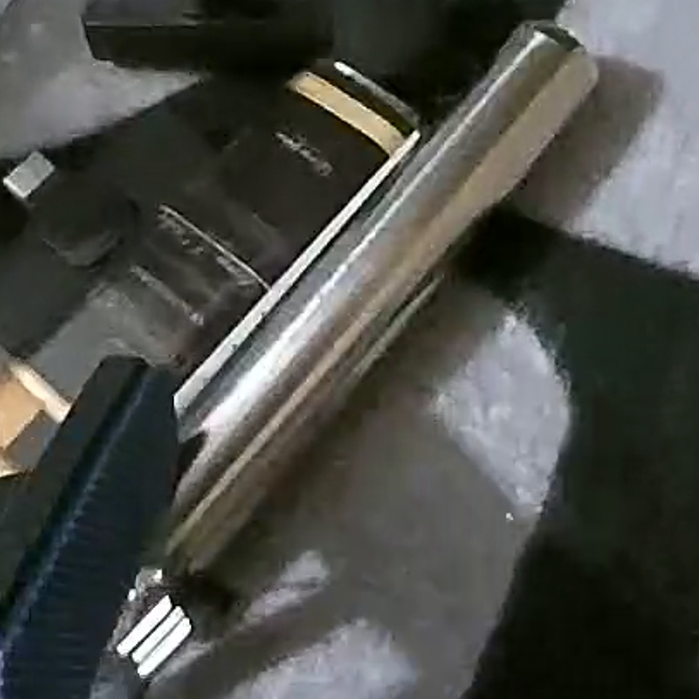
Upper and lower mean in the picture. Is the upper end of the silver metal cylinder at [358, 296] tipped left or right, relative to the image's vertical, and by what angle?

Right by 39 degrees.

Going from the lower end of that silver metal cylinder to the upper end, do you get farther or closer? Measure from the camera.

Farther.

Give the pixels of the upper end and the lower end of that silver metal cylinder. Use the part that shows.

[570, 36] and [146, 555]

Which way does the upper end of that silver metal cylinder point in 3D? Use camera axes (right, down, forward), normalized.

[0.60, -0.75, 0.27]

